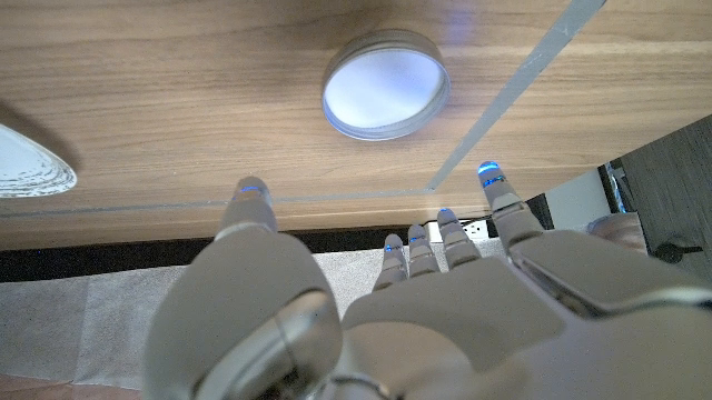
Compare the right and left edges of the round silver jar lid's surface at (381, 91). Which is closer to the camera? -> the left edge
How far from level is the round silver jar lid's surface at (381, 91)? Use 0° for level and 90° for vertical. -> 2°
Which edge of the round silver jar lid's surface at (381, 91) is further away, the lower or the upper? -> the lower edge
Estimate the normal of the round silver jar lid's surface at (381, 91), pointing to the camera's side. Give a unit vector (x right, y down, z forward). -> [0.10, 0.95, -0.30]
